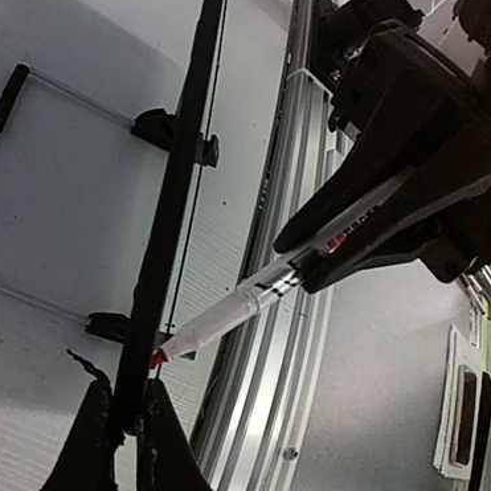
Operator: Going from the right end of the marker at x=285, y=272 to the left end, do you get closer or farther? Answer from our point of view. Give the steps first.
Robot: Ends: left x=151, y=366; right x=410, y=166
Axis, right to left (right, down, forward): x=-0.76, y=0.53, z=-0.37
Result: closer
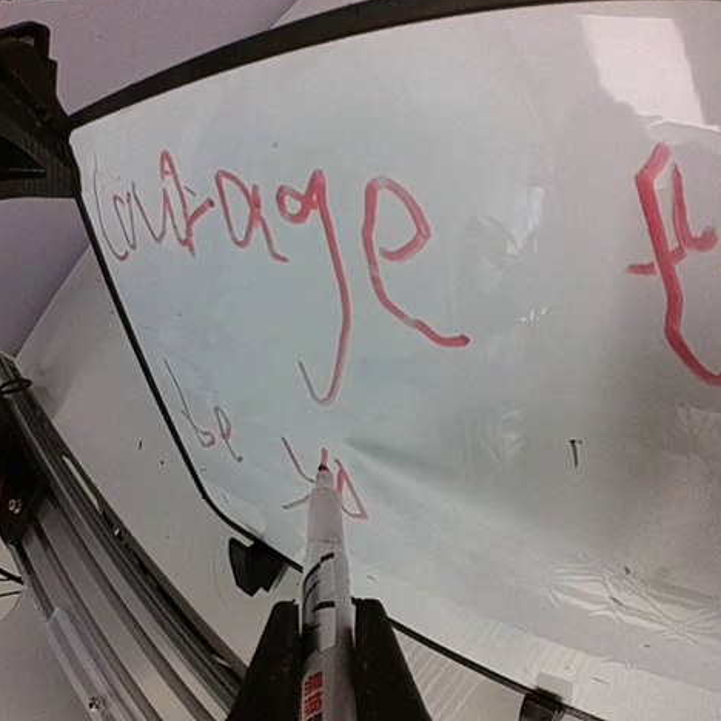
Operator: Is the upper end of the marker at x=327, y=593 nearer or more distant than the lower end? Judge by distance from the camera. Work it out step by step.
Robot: Ends: upper x=326, y=465; lower x=328, y=720
Axis, lower to upper (right, down, forward): x=-0.06, y=-0.33, z=0.94
Result: more distant
